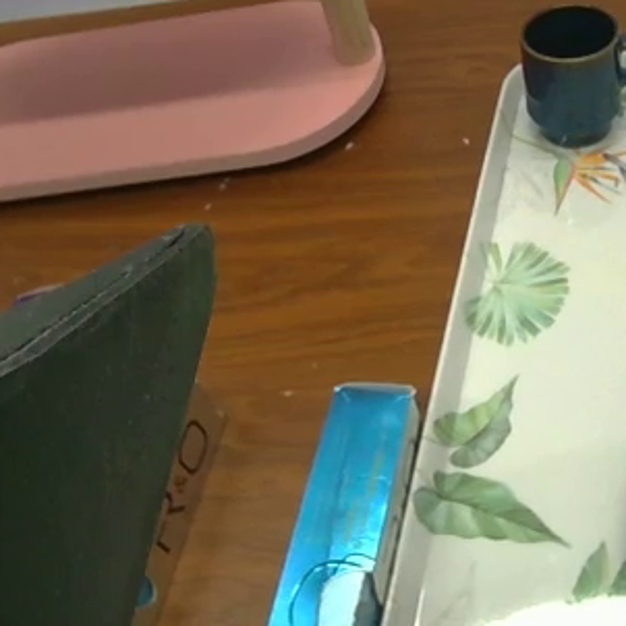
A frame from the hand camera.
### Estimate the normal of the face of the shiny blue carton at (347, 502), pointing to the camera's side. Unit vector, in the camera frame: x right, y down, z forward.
[-0.22, -0.55, -0.80]

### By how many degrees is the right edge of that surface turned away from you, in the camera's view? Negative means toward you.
-12

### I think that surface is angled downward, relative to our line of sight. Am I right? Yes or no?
No

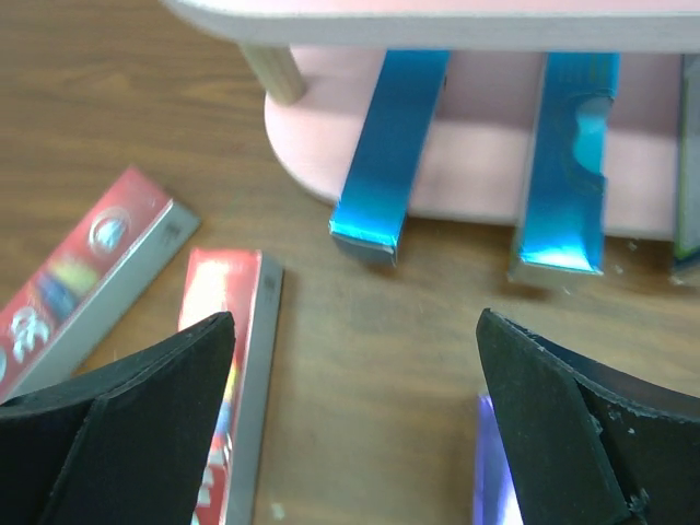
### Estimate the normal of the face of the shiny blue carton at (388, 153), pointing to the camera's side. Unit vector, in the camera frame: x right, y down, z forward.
[-0.19, -0.26, -0.95]

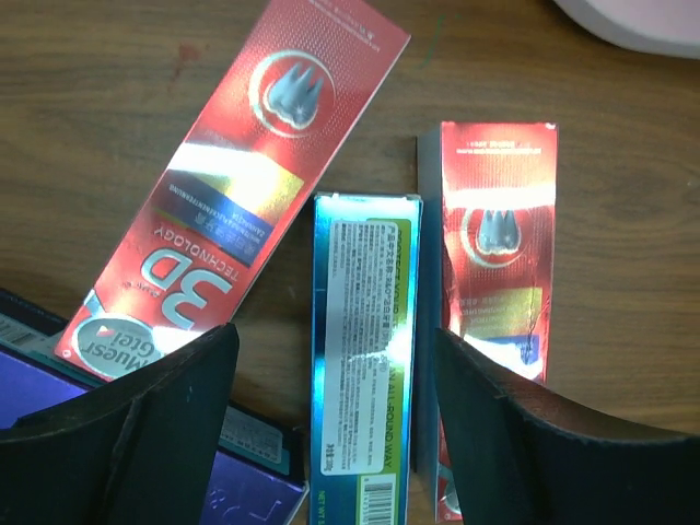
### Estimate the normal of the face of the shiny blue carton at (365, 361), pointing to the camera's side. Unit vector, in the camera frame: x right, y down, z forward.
[0.12, 0.13, -0.98]

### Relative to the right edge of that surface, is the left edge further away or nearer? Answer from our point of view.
Nearer

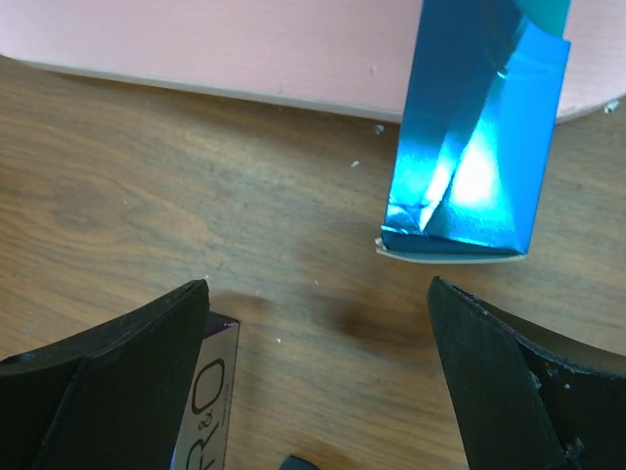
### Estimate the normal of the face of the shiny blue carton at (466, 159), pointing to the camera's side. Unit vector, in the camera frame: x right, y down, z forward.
[-0.30, -0.12, -0.95]

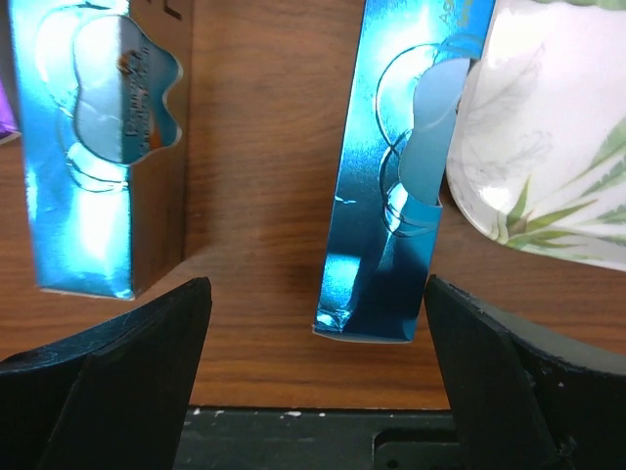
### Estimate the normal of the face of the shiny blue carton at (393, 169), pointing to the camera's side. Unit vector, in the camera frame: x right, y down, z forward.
[-0.08, 0.25, -0.96]

